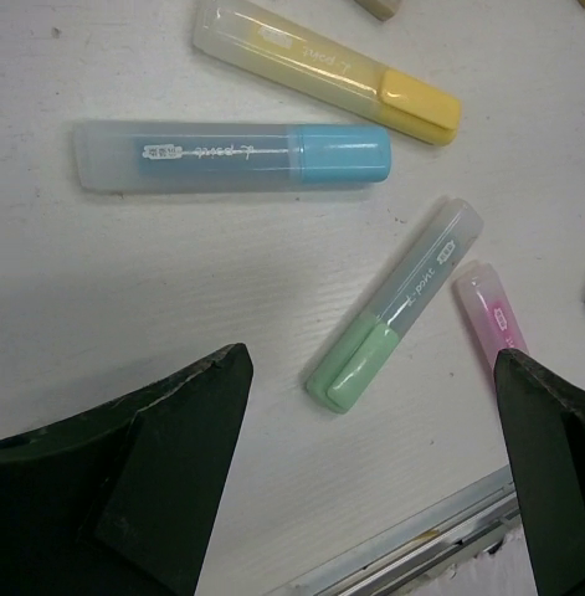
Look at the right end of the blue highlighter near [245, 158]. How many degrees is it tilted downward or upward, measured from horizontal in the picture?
0°
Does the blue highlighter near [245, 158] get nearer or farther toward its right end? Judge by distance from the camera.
Farther
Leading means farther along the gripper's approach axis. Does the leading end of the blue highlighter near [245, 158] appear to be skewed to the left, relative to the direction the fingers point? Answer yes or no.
No
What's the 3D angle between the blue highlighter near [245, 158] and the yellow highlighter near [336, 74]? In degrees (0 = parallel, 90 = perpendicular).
20°
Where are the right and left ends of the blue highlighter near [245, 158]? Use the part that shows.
[390, 158] and [77, 158]
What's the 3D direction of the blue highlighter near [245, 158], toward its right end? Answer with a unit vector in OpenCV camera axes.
[0.97, -0.11, 0.21]
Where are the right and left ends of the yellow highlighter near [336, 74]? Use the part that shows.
[457, 128] and [198, 14]
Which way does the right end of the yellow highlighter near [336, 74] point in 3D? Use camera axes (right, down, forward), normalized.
[0.95, 0.23, 0.23]
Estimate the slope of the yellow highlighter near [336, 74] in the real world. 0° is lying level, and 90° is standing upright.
4°
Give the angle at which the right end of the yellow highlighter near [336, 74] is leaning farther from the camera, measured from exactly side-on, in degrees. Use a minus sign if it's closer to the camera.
12
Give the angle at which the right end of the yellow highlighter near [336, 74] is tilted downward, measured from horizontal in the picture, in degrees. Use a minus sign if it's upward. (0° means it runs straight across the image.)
24
